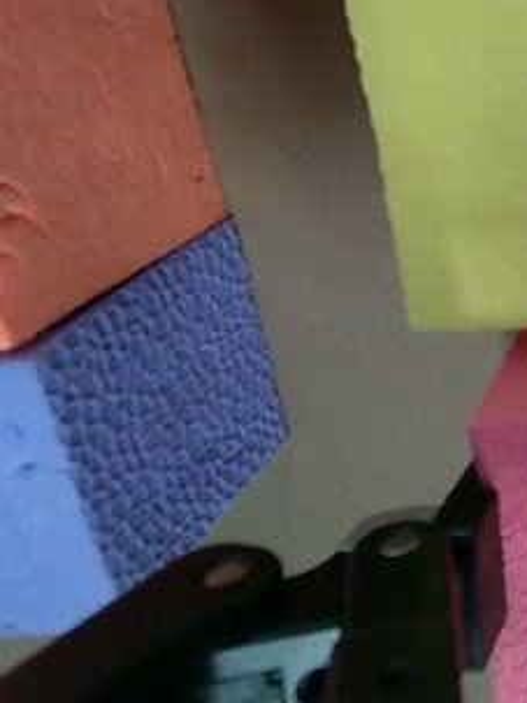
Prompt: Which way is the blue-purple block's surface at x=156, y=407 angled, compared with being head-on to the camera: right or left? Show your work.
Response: Normal (right, down, forward): [0.85, 0.02, -0.52]
Result: Right.

